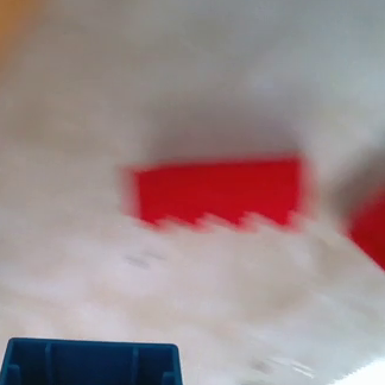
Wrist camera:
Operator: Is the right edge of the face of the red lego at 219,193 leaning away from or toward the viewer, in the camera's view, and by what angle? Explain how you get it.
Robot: Normal (right, down, forward): x=-0.22, y=0.19, z=-0.96
Result: Toward by 10 degrees.
